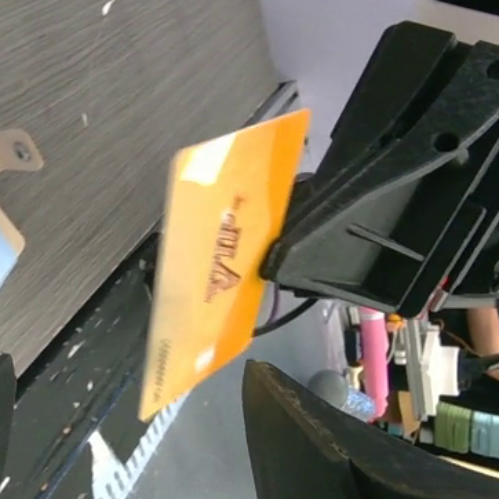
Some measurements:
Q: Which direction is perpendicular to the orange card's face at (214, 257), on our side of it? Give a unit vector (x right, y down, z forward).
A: [0.80, 0.41, -0.44]
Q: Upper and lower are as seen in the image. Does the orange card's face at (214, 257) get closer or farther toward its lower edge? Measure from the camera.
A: Farther.
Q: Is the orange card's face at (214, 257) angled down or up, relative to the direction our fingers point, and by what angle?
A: 11° up.
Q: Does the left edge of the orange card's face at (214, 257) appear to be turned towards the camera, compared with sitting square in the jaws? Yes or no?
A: Yes.
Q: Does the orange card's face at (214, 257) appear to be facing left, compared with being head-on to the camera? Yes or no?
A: No.
